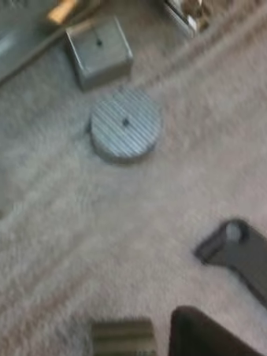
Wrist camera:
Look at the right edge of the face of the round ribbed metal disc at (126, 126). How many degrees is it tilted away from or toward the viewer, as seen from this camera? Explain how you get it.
Normal (right, down, forward): [0.03, -0.26, -0.96]
Result: away from the viewer by 1 degree

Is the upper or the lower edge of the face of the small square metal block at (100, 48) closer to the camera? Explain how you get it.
Normal (right, down, forward): [0.07, -0.21, -0.97]
Result: the lower edge

